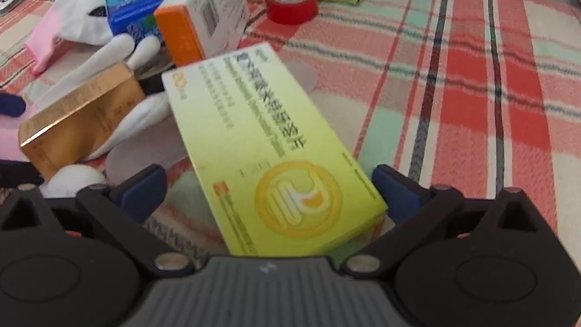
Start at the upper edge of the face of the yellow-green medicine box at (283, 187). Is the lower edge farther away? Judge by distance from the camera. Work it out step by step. Normal (right, down, forward): (0.02, -0.47, -0.88)
Result: no
